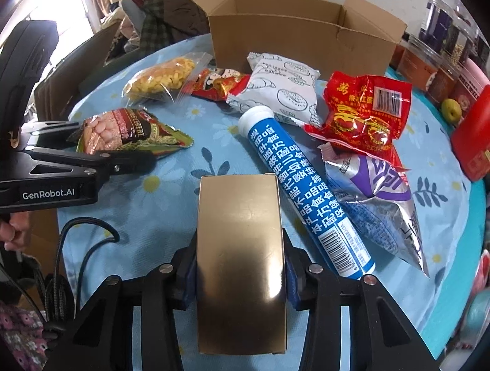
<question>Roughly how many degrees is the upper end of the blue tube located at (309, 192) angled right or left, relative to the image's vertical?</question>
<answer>33 degrees left</answer>
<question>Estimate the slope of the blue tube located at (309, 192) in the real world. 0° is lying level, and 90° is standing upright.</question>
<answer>2 degrees</answer>
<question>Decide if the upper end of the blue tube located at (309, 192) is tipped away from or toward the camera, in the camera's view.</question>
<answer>Away</answer>
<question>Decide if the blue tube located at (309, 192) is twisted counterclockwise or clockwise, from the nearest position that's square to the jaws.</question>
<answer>Counterclockwise</answer>
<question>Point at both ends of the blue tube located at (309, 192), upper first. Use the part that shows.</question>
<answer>(249, 109) and (359, 280)</answer>
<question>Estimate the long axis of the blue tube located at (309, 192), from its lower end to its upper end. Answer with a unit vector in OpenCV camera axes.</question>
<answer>[-0.44, -0.81, 0.38]</answer>
